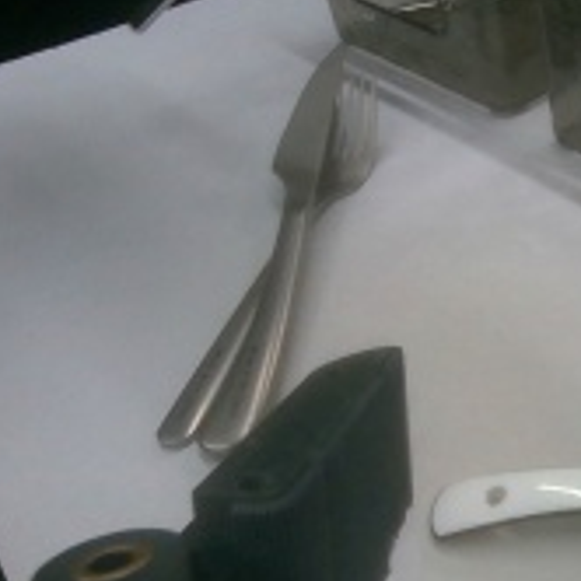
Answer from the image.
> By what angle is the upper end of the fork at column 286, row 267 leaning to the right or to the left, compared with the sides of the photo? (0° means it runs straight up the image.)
27 degrees right
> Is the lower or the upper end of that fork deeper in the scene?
upper
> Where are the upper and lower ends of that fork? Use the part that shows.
column 379, row 86 and column 191, row 455
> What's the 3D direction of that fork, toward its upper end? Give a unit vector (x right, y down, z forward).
(0.33, -0.70, 0.63)
